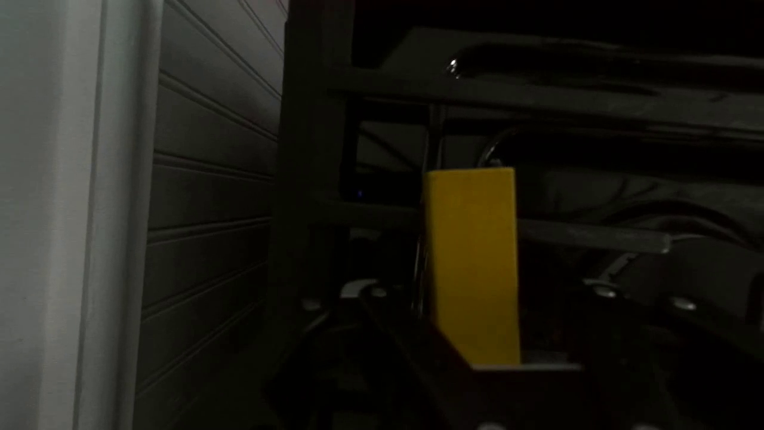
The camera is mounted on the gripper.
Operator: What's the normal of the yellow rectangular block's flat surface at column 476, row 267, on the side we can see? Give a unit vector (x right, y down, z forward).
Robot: x=-0.03, y=0.04, z=-1.00
